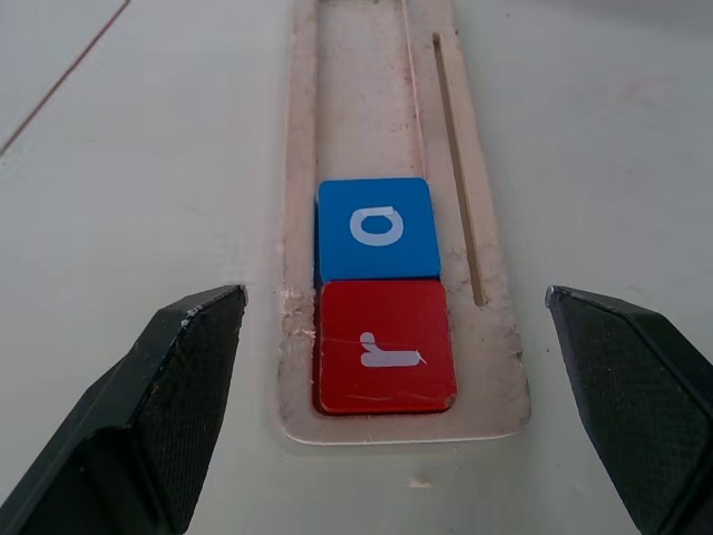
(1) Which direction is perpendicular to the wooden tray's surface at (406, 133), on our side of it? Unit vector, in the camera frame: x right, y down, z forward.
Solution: (0.03, -0.44, -0.90)
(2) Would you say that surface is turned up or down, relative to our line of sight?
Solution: Up.
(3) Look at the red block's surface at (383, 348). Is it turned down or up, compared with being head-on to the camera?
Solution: Up.
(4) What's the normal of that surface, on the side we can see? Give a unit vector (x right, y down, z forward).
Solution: (0.00, -0.37, -0.93)
